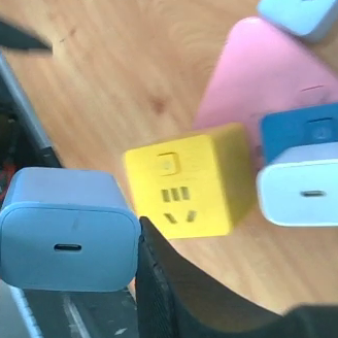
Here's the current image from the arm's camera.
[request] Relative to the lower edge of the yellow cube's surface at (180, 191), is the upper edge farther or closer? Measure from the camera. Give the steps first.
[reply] Normal (right, down, forward): (-0.42, 0.16, -0.89)
Result: closer
